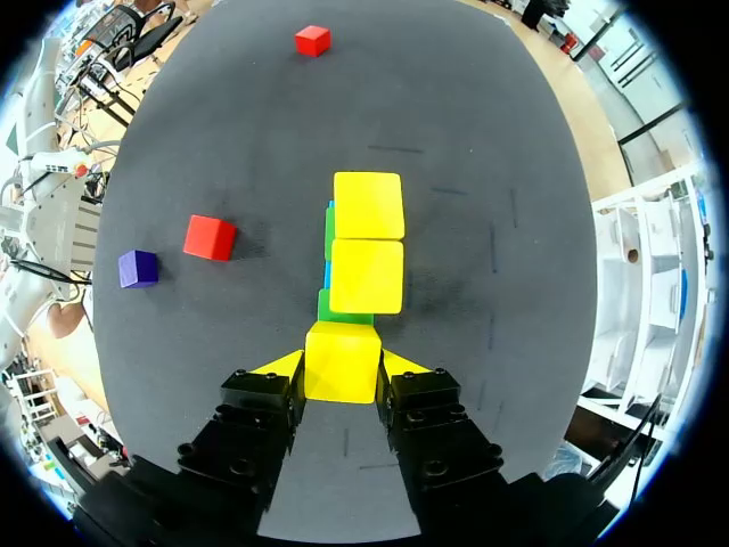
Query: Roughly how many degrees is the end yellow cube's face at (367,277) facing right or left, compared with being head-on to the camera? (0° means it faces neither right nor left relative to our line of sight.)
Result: Right by 6 degrees.
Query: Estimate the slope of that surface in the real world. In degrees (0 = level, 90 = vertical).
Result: 1 degree.
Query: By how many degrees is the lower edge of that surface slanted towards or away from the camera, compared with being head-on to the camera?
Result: 0 degrees.
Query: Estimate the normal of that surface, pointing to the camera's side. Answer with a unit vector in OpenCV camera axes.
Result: [0.09, -0.01, -1.00]
